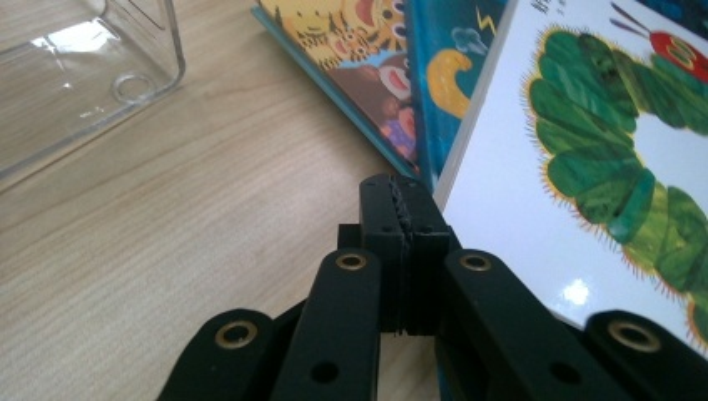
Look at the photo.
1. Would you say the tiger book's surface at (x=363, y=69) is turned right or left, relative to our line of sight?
Right.
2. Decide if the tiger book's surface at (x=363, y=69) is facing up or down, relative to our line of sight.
Up.
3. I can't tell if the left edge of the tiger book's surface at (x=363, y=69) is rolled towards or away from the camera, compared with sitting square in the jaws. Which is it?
Towards.
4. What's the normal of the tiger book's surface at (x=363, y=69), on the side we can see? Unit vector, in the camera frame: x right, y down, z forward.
(0.23, -0.39, -0.89)
